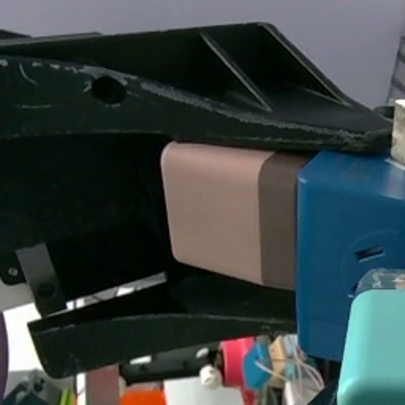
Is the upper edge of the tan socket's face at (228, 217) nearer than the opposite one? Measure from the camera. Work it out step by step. Normal (right, down, forward): (-0.55, 0.41, -0.73)
Result: Yes.
